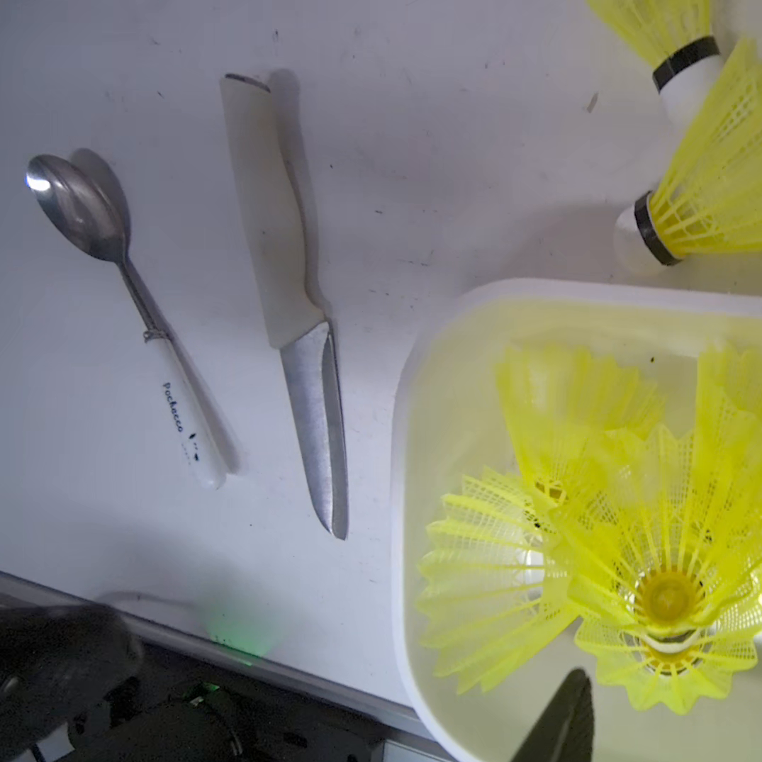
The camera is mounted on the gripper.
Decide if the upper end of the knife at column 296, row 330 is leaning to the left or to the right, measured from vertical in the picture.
left
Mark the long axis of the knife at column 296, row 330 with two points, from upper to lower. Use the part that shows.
column 237, row 74 and column 344, row 538
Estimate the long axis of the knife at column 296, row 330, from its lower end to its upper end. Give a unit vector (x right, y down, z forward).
[-0.16, -0.98, -0.08]
